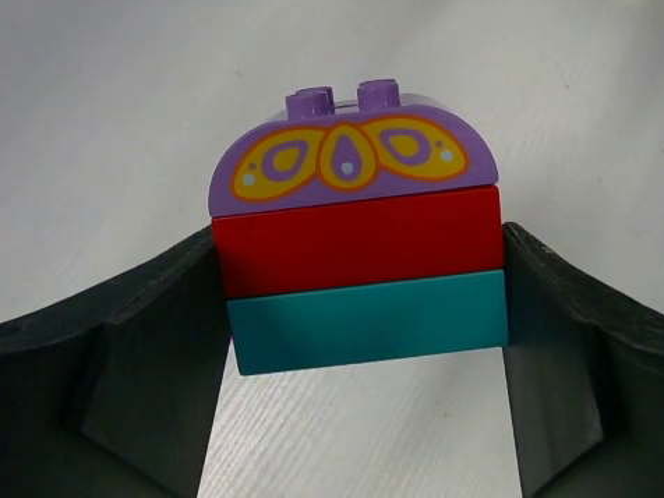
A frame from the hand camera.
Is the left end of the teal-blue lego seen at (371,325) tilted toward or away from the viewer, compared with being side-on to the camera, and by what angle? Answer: 5 degrees away from the viewer
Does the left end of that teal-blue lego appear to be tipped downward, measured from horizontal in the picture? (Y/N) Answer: Y
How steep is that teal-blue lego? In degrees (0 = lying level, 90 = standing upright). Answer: 1 degree
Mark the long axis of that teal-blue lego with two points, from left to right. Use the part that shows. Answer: (230,346) and (508,304)
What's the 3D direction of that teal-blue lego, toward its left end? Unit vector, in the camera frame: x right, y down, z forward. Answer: x=-0.98, y=0.14, z=0.13
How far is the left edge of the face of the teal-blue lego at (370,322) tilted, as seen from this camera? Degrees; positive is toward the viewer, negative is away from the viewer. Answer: -1
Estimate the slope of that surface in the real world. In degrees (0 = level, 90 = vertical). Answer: 32 degrees
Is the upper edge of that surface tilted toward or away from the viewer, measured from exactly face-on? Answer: toward the viewer
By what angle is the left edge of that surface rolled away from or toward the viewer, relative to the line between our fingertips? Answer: 1 degree toward the viewer
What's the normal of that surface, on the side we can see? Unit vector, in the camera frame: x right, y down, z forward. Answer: x=-0.08, y=0.32, z=-0.94
